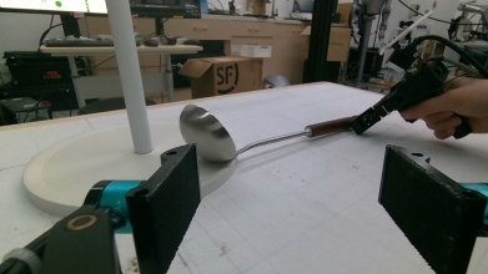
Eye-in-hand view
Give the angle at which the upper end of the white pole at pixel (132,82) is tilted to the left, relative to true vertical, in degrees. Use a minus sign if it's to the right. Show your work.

Ends: upper (118,0); lower (144,153)
Axis, lower to upper (right, down, forward): (0.00, -0.93, -0.37)
Up: (0.01, -0.92, -0.39)
Result: 0

